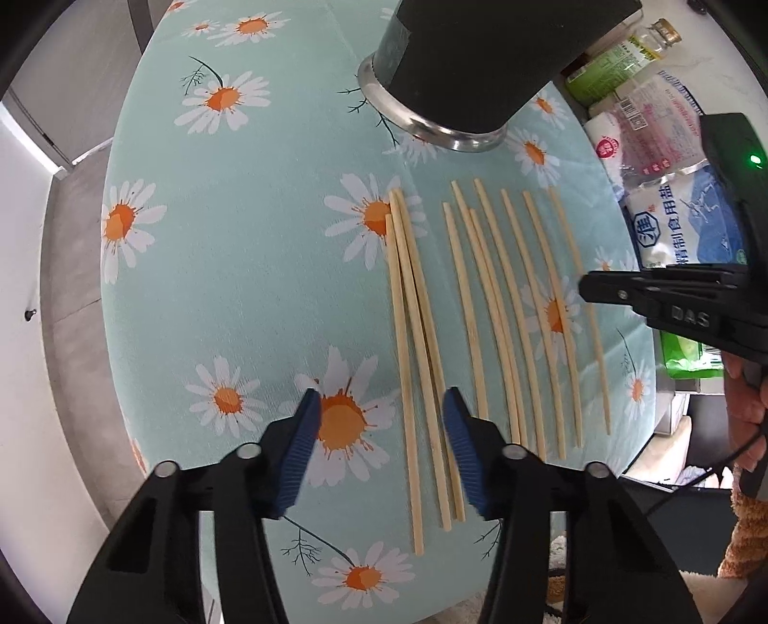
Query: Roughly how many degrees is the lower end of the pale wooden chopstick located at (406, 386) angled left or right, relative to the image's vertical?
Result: 5° right
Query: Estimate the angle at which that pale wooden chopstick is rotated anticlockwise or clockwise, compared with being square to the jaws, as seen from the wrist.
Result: 6° anticlockwise
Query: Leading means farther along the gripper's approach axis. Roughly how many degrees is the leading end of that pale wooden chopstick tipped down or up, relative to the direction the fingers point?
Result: 72° up
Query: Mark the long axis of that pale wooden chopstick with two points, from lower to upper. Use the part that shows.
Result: (419, 555) and (388, 214)
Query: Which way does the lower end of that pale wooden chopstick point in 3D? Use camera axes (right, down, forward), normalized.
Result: (0.10, 0.99, -0.08)
